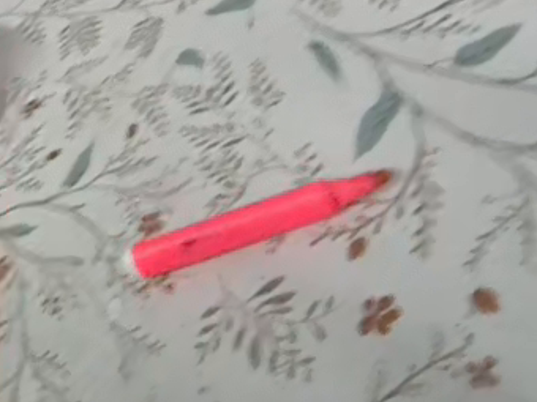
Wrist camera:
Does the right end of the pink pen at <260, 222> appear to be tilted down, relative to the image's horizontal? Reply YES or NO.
NO
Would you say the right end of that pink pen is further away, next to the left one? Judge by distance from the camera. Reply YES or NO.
NO
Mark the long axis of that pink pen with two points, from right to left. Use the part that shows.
<392, 178> and <133, 265>
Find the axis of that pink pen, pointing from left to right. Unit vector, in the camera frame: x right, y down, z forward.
x=0.92, y=-0.31, z=-0.25
